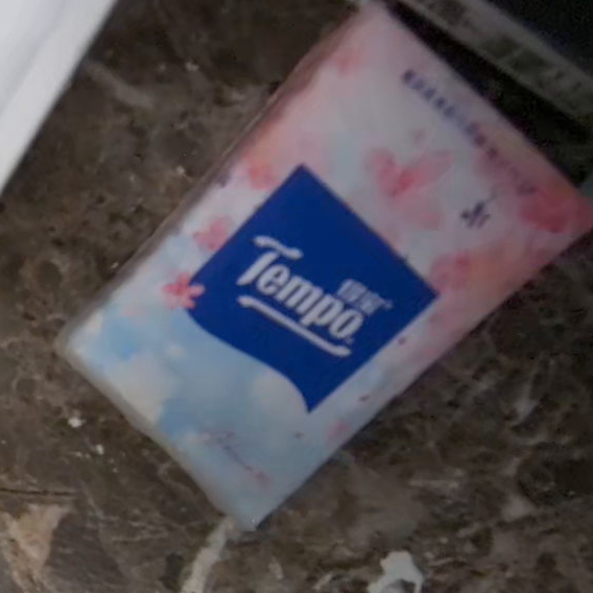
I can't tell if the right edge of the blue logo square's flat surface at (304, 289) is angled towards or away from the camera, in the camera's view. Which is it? away
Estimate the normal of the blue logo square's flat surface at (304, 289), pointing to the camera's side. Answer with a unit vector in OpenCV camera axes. x=0.37, y=0.03, z=-0.93
